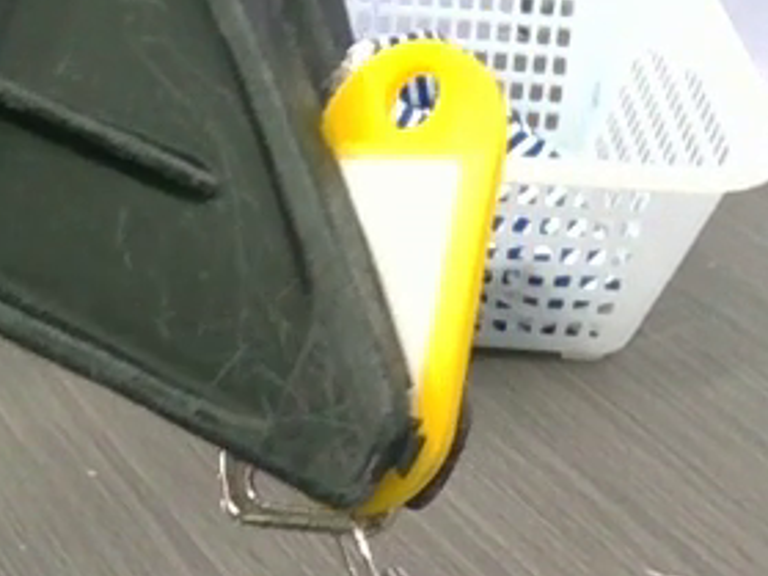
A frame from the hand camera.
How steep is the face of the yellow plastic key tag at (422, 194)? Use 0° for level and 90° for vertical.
49°.
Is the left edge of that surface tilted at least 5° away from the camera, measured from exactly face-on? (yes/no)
Yes.
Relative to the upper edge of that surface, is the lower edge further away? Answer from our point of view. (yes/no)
No.
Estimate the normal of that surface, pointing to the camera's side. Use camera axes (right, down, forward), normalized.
(-0.38, -0.26, -0.89)
